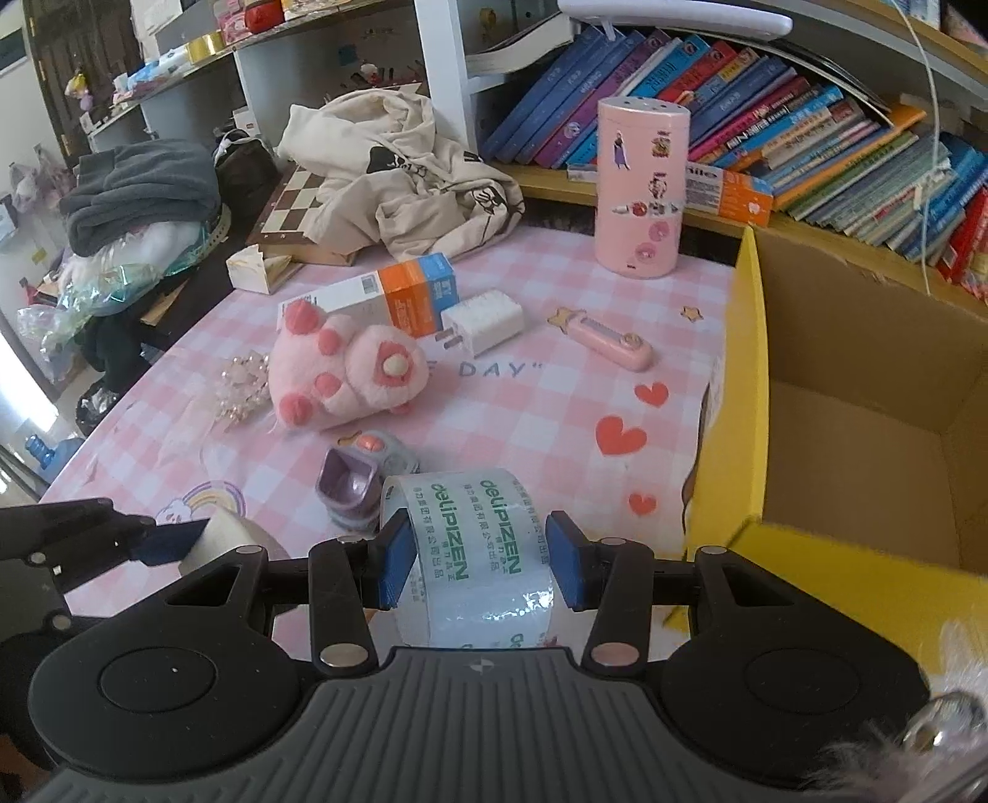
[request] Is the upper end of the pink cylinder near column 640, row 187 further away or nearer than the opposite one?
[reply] nearer
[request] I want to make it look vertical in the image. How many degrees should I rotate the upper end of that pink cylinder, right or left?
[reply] turn it left by 5°
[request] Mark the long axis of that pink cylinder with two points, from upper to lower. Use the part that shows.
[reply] column 646, row 98 and column 630, row 276
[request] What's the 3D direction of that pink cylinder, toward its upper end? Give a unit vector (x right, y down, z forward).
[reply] (-0.05, -0.70, -0.72)
